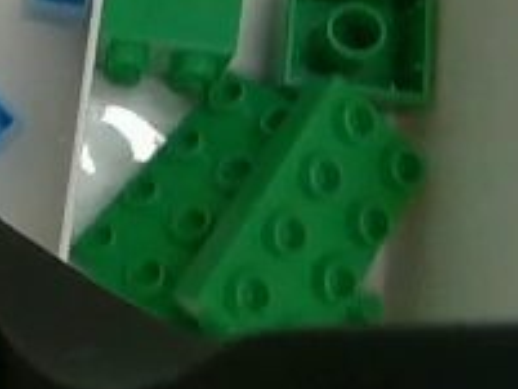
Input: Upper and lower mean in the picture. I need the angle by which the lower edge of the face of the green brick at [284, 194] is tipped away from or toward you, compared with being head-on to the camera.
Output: 1° toward.
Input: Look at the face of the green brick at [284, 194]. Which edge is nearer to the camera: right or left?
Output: Left.
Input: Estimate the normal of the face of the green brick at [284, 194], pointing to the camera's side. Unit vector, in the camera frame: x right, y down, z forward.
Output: x=0.61, y=-0.01, z=-0.80
